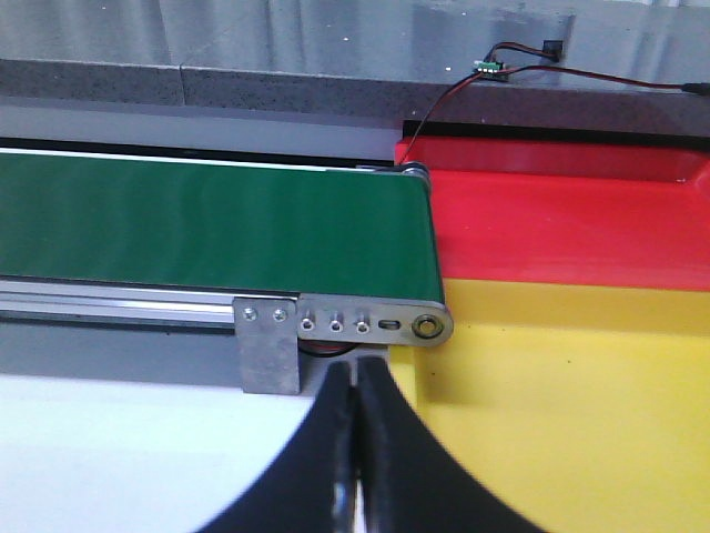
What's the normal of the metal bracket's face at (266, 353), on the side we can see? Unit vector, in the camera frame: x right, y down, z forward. (-0.07, 0.56, -0.83)
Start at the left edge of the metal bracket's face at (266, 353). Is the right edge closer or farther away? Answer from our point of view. closer
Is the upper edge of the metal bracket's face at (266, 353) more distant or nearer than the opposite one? nearer
